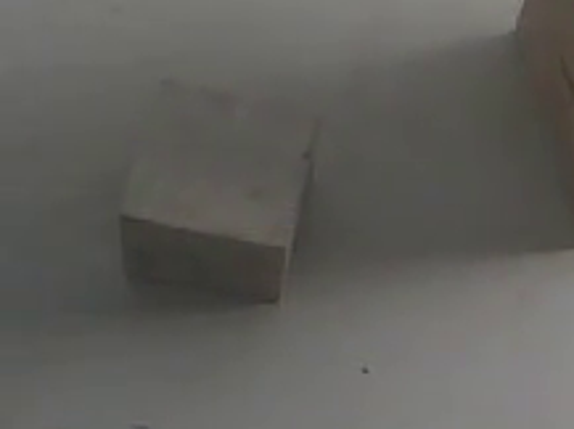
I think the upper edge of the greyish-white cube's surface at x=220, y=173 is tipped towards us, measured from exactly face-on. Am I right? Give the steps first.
Normal (right, down, forward): x=0.04, y=-0.42, z=-0.91
Result: No.
